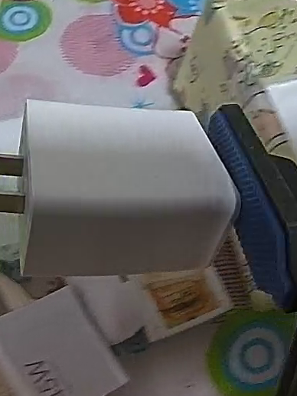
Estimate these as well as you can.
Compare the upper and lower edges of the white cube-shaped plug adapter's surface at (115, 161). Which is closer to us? The lower edge
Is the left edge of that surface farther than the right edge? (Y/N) N
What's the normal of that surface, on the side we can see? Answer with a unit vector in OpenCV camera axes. [0.22, -0.58, -0.78]
